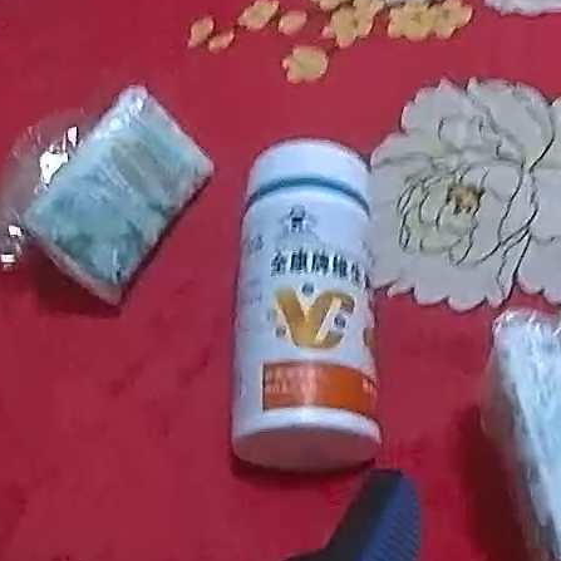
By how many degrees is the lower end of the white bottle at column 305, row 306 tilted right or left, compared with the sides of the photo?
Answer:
left by 1°
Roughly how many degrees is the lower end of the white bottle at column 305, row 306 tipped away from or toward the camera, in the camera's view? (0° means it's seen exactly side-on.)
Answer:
toward the camera by 30°
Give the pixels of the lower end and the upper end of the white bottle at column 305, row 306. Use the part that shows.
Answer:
column 306, row 474 and column 314, row 139
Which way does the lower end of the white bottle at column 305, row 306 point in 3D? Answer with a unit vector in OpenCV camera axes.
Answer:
[-0.05, 0.86, -0.51]
